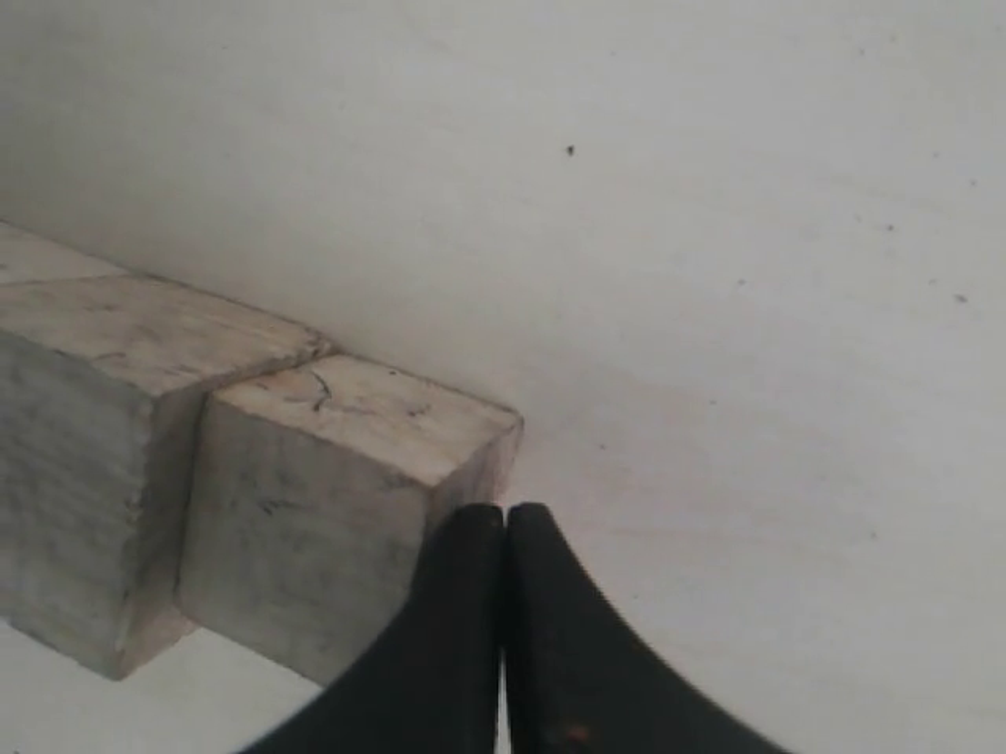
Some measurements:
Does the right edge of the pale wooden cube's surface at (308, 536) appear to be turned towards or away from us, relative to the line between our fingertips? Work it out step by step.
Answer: Normal (right, down, forward): (-0.35, 0.18, -0.92)
Line between the fingertips: (1.00, 0.02, 0.02)
Result: Towards
